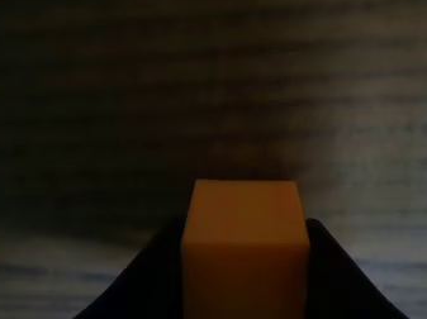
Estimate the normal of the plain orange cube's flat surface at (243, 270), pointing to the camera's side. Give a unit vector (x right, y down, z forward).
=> [-0.04, 0.29, -0.96]
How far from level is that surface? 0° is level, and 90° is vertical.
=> 8°.
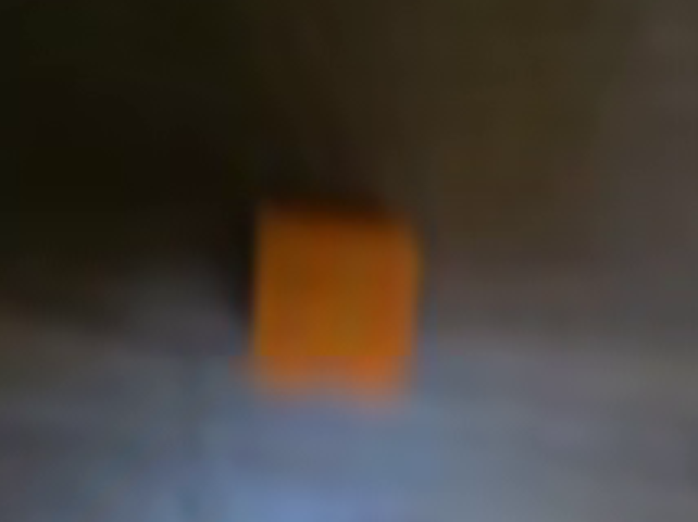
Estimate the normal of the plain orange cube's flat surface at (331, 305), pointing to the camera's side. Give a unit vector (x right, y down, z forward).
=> [0.08, 0.11, -0.99]
